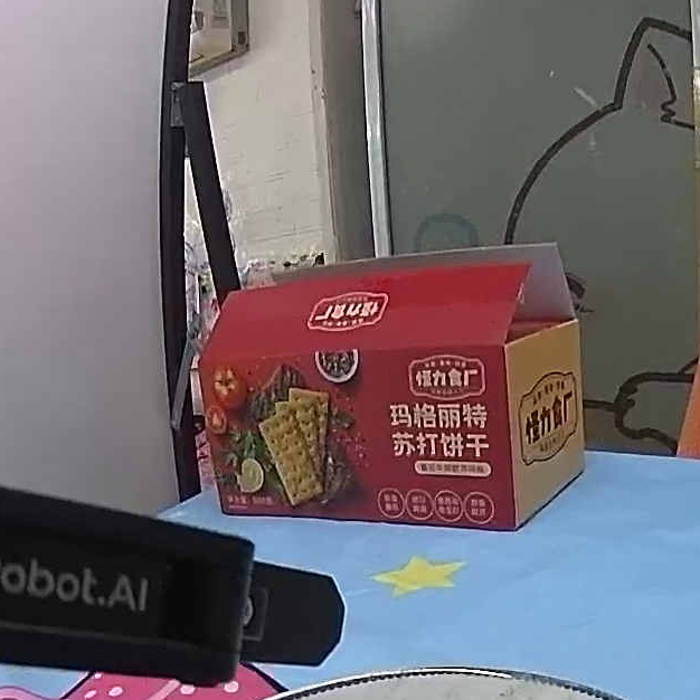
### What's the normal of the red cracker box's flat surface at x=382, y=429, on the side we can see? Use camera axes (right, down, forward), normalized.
(-0.55, 0.14, -0.82)

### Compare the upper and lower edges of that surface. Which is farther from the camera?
the lower edge

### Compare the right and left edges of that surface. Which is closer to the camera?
the right edge

